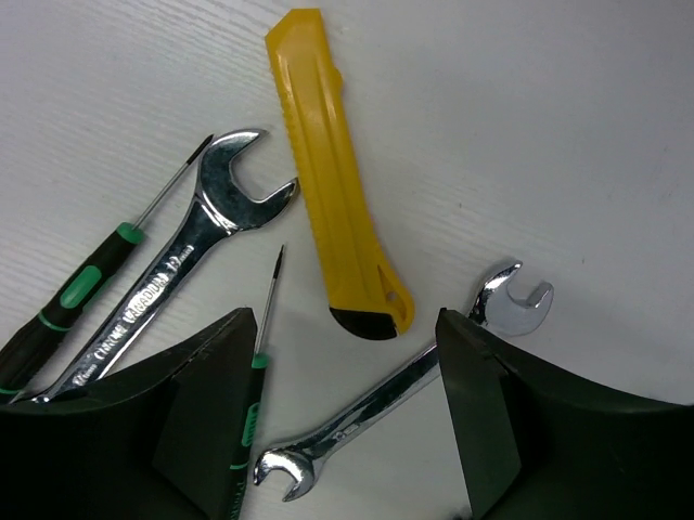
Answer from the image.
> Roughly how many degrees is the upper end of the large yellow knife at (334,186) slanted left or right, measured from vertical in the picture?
15 degrees left
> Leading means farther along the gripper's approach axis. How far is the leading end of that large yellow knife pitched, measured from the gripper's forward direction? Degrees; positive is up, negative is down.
50
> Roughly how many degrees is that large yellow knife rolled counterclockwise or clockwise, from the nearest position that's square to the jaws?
18 degrees counterclockwise
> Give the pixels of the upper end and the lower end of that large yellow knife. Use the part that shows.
(288,11) and (375,342)
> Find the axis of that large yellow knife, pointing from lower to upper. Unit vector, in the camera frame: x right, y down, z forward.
[-0.25, -0.95, -0.16]
